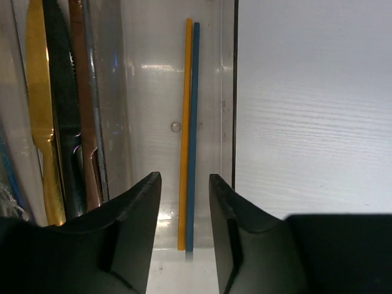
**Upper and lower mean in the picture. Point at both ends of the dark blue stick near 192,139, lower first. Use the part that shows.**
189,251 and 196,22

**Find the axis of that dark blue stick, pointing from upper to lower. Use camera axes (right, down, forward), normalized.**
[-0.04, 0.98, 0.20]

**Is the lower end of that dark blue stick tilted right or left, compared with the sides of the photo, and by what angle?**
Left by 2°

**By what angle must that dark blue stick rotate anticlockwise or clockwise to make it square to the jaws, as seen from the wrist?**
Turn it anticlockwise by 2°

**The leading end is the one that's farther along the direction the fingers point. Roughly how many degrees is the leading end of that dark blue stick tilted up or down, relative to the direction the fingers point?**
Up by 52°

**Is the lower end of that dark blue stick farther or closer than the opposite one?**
Farther

